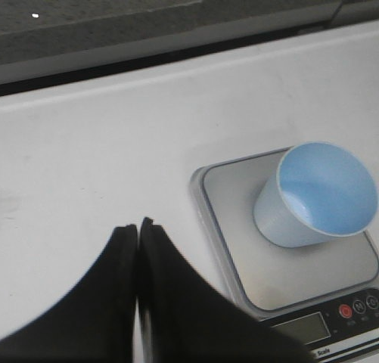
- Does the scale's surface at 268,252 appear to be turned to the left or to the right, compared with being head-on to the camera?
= to the right
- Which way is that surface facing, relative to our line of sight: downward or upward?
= upward
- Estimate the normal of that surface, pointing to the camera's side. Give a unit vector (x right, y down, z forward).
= (0.18, -0.38, -0.91)
